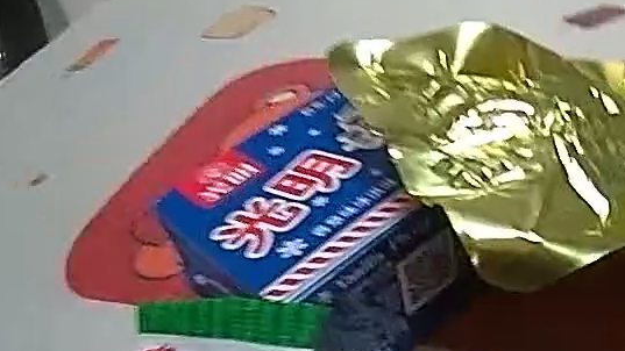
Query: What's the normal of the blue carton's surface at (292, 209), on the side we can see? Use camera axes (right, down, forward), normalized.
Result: (-0.29, -0.80, -0.52)
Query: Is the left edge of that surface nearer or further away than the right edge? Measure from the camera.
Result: Further away.
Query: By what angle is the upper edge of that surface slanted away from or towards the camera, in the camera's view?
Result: Away from the camera by 55°.
